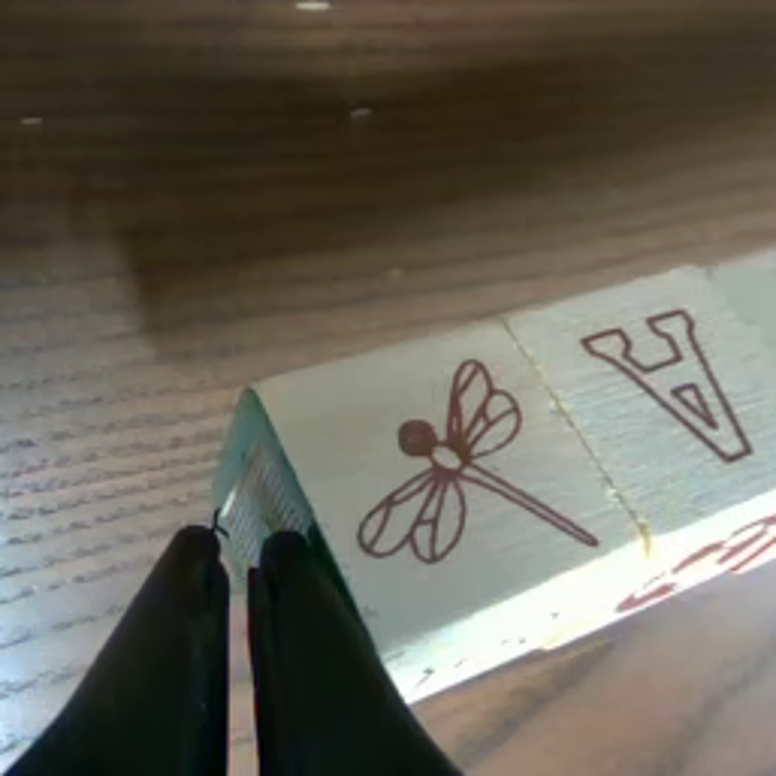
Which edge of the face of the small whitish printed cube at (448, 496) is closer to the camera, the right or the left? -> left
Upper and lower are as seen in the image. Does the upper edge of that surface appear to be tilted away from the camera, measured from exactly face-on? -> yes
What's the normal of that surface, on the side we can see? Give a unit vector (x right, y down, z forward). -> (0.27, -0.52, -0.81)
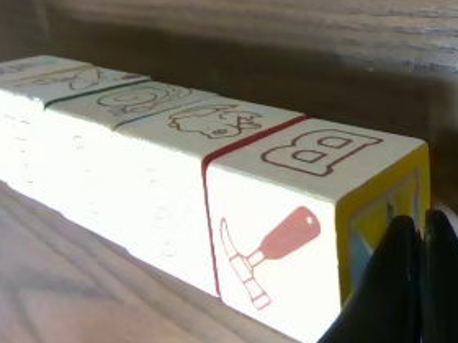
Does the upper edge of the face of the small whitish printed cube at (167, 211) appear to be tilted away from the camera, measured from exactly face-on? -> no
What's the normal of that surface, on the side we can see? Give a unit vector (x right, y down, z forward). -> (-0.75, 0.32, -0.58)
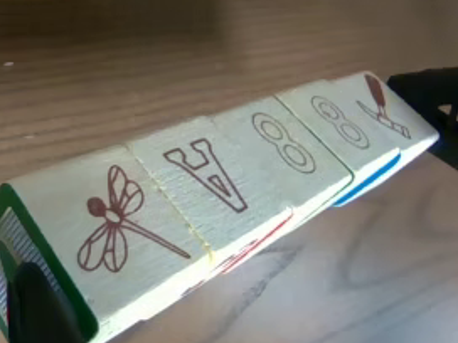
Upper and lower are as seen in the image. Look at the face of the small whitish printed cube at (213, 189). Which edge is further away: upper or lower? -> upper
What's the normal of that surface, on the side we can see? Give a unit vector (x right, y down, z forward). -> (0.57, -0.55, -0.61)
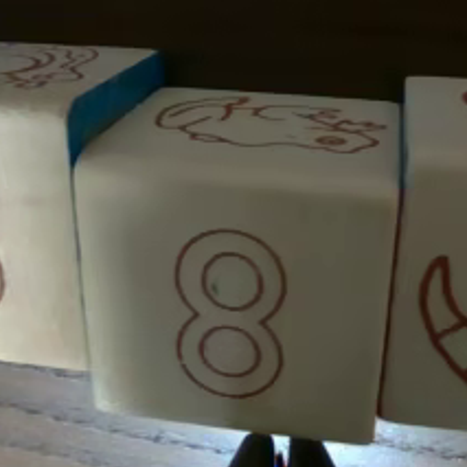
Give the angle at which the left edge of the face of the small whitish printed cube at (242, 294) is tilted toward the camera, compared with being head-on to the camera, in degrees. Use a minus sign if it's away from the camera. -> -12
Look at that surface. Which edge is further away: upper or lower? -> lower
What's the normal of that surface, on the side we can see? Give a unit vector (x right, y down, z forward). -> (-0.20, 0.41, -0.89)
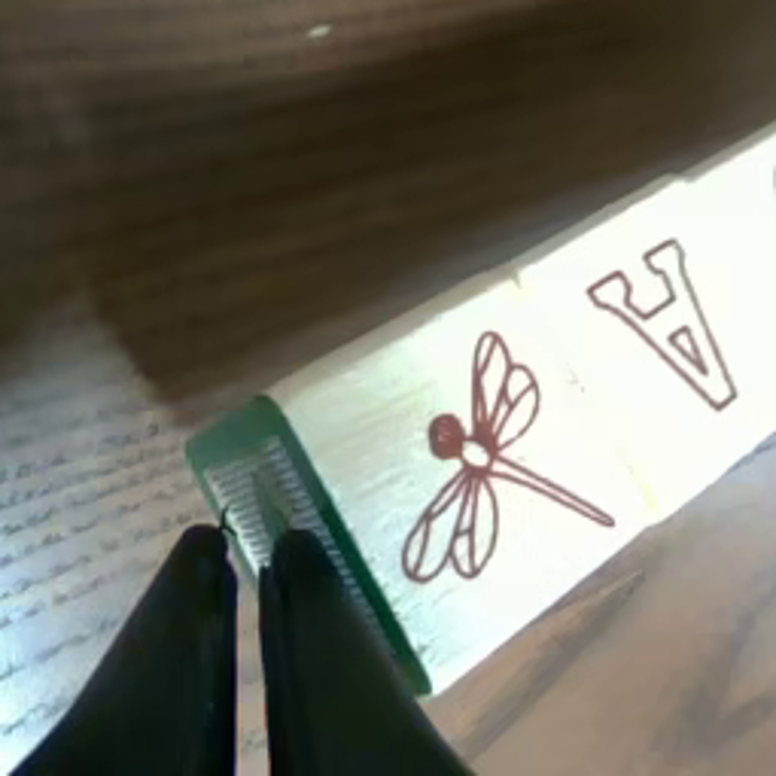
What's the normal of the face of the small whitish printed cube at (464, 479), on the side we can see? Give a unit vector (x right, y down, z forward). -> (0.48, -0.11, -0.87)
